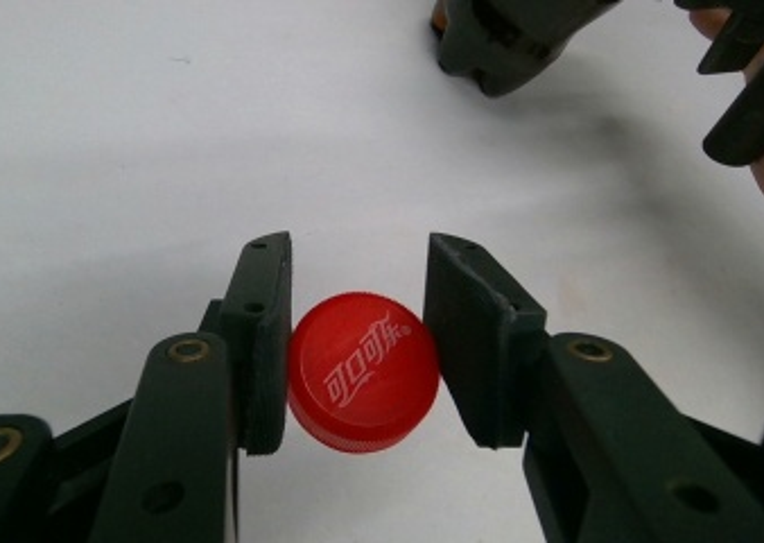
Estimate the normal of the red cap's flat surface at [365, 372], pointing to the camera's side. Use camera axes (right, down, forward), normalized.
(0.22, -0.31, -0.92)
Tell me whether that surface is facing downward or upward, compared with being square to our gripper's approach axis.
up
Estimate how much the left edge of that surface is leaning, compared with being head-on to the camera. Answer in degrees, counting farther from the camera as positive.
-11
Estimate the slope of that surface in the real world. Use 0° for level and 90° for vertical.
17 degrees
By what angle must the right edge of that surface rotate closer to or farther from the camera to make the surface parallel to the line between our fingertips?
turn it 7 degrees closer to the camera
